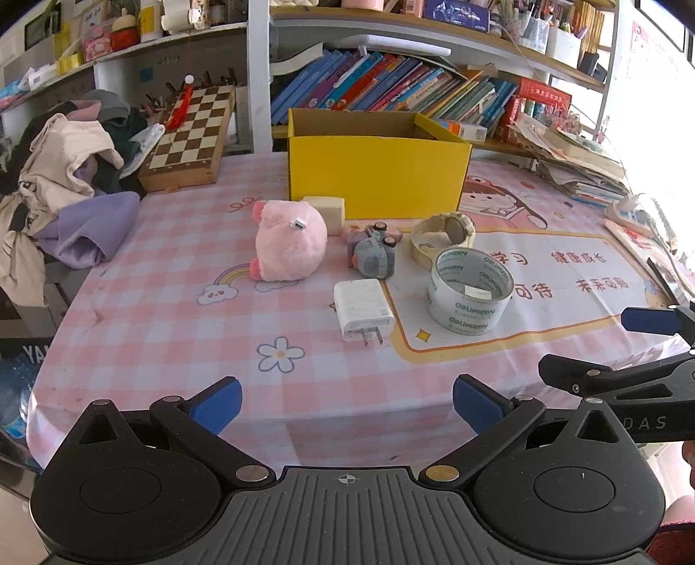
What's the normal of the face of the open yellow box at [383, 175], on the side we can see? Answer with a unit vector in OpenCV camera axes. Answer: x=0.16, y=0.65, z=-0.74
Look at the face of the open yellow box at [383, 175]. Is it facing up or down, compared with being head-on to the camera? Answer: Down
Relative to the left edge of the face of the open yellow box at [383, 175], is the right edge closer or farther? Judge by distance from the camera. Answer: Farther
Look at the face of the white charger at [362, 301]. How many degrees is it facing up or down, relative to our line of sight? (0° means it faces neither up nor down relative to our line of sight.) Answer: 45° up
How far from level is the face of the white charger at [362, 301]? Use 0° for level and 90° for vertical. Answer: 3°
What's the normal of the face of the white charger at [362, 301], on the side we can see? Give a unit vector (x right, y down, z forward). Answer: x=0.01, y=-0.75, z=-0.66
